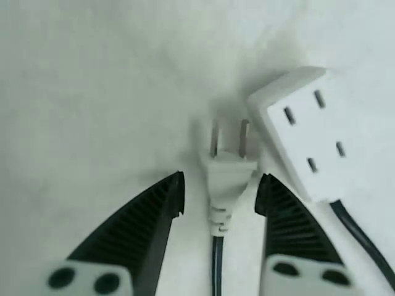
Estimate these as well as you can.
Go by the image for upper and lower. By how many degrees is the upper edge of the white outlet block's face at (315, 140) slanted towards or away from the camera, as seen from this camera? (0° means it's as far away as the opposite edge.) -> towards the camera by 15 degrees
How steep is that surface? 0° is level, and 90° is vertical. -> 5 degrees
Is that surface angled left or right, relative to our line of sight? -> right
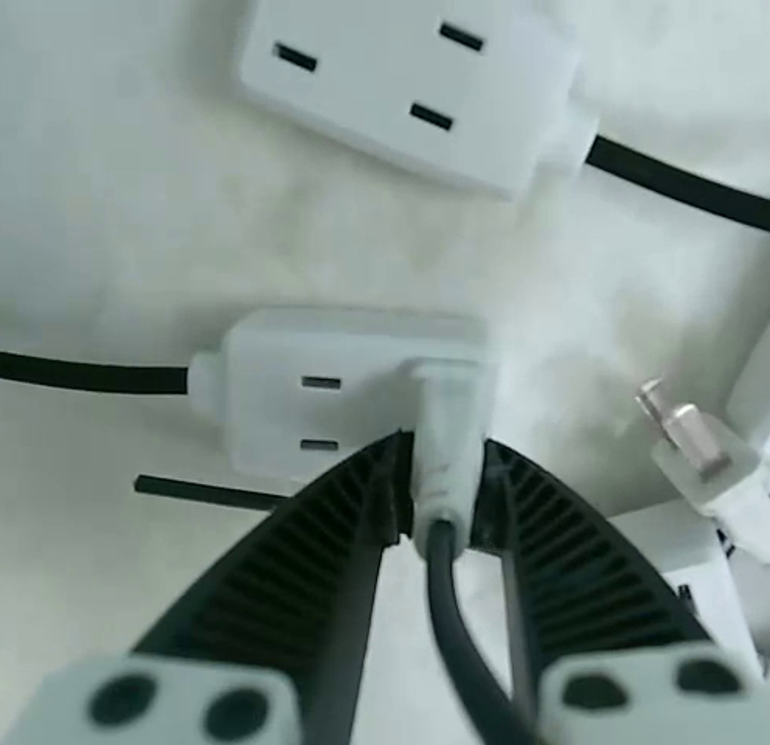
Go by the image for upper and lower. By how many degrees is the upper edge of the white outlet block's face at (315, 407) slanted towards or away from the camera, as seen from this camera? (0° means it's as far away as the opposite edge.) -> towards the camera by 32 degrees
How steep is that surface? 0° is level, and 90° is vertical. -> 7 degrees
